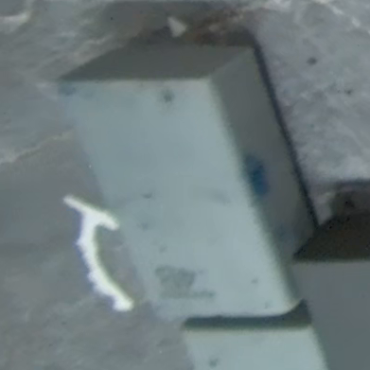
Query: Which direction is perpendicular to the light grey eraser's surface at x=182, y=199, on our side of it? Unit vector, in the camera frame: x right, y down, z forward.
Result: x=-0.69, y=0.50, z=-0.52
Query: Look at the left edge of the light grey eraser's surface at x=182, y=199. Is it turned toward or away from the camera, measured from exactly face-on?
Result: away from the camera
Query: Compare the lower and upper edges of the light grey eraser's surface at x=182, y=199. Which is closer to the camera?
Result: the upper edge
